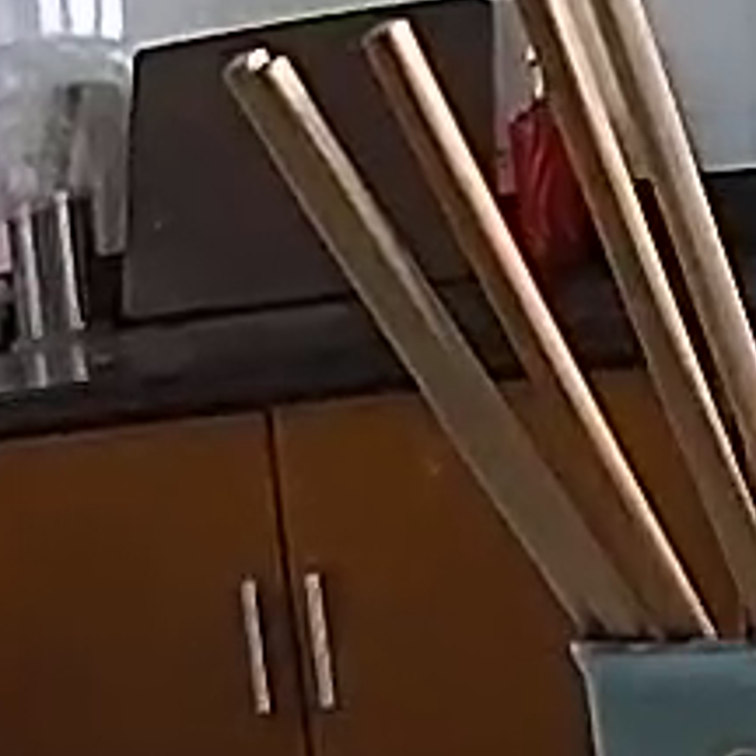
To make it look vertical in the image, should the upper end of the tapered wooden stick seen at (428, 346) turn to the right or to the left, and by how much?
Turn it to the right by 33 deg
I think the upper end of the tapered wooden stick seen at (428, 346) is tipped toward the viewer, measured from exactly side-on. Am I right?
Yes
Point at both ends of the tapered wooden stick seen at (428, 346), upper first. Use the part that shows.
(244, 51) and (621, 639)
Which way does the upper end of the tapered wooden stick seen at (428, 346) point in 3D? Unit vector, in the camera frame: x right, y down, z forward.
x=-0.55, y=-0.80, z=-0.24
